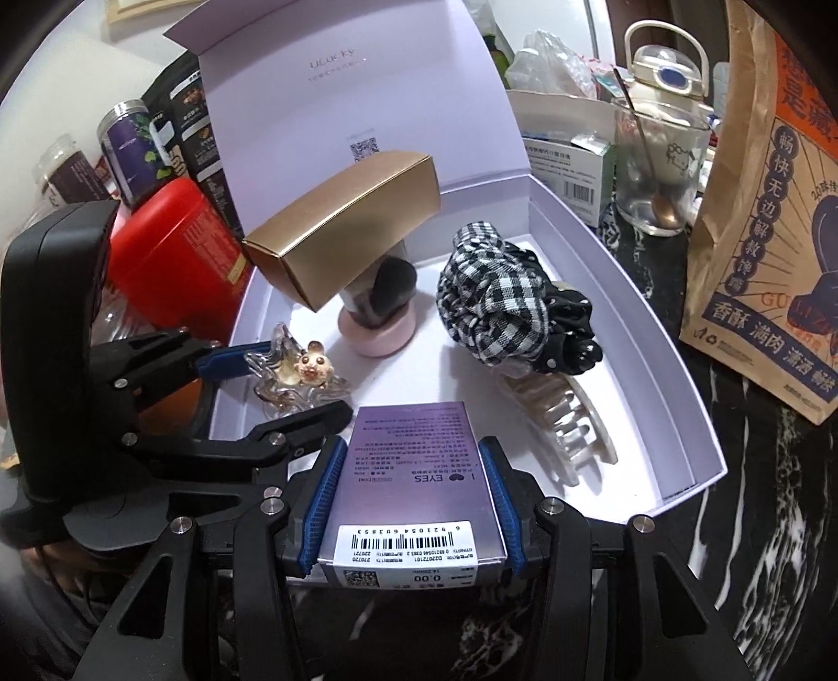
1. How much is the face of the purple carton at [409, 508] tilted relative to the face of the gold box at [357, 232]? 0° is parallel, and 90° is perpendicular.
75 degrees
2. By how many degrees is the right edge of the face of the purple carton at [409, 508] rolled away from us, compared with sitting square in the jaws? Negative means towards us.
-3
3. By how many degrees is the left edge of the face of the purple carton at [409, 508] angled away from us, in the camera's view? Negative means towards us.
4
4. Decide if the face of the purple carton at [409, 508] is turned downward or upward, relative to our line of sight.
Upward
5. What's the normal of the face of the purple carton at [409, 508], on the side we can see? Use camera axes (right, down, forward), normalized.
(-0.04, -0.96, -0.27)
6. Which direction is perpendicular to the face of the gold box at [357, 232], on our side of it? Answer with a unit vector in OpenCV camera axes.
(0.75, 0.39, -0.53)
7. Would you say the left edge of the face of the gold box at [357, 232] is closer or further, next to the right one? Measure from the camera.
Closer
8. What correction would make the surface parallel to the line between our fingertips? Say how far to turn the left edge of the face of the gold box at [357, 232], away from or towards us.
Turn it away from us by 48 degrees
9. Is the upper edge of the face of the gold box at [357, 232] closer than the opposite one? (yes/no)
Yes
